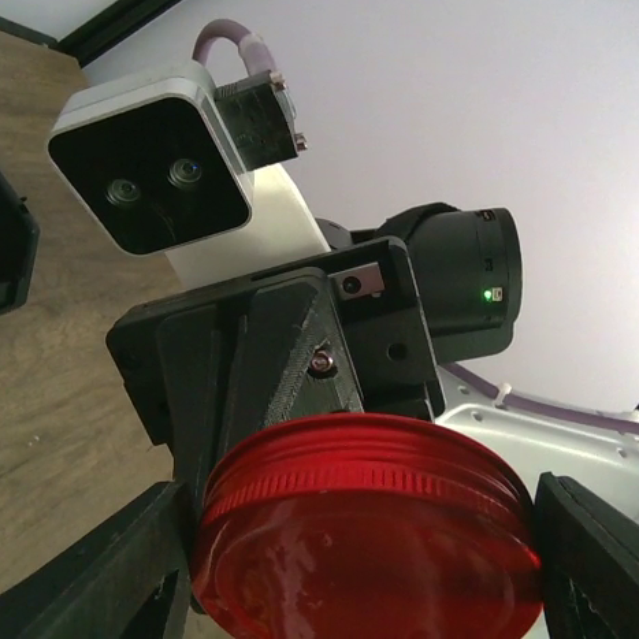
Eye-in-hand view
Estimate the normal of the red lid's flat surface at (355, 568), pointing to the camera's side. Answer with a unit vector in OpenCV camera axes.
[-0.12, 0.45, -0.88]
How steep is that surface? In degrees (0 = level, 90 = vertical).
89 deg.
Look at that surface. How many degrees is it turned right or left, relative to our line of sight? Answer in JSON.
{"direction": "left", "degrees": 6}
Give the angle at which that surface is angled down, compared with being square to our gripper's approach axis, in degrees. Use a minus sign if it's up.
1
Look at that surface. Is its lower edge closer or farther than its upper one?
Farther.
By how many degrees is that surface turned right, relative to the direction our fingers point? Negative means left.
-3
